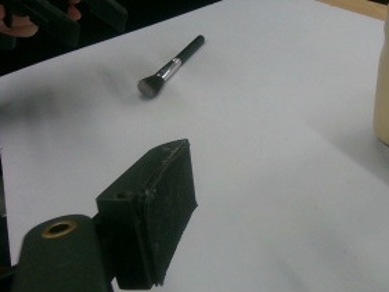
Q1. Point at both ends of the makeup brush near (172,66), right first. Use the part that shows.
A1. (203,36) and (142,95)

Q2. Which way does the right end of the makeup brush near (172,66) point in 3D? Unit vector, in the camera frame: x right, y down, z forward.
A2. [0.41, -0.65, 0.64]

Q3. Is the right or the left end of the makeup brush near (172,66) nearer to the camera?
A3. The left end.

